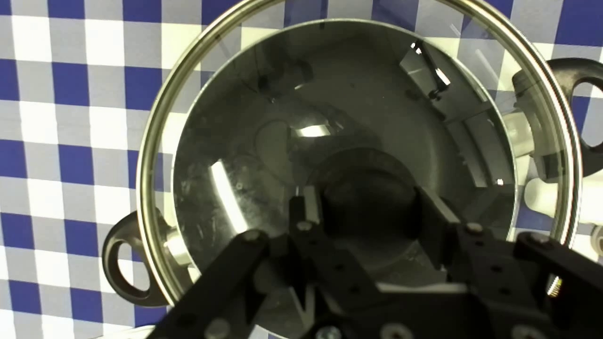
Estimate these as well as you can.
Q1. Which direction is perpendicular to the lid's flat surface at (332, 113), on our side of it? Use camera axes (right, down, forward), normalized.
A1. (-0.01, 0.11, -0.99)

